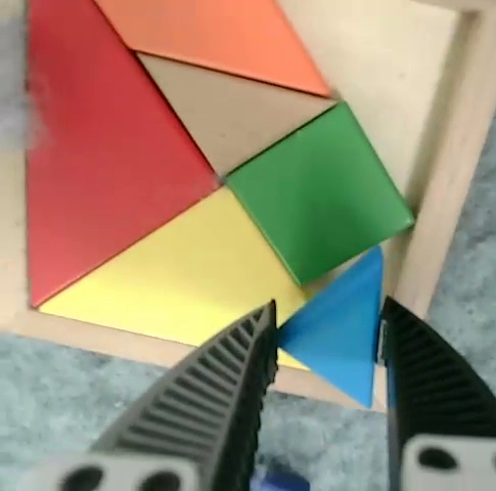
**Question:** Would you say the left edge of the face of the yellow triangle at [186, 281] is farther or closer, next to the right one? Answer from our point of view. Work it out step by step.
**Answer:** Normal (right, down, forward): [-0.21, 0.37, -0.90]
Result: farther

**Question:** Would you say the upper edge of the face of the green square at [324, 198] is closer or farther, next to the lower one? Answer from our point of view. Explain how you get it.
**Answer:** Normal (right, down, forward): [-0.20, 0.35, -0.91]
Result: closer

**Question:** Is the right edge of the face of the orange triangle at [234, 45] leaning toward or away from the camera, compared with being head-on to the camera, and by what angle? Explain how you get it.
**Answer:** Normal (right, down, forward): [-0.19, 0.35, -0.92]
Result: toward by 12°

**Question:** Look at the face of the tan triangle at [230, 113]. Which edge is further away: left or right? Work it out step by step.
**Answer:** Normal (right, down, forward): [-0.21, 0.36, -0.91]
Result: left

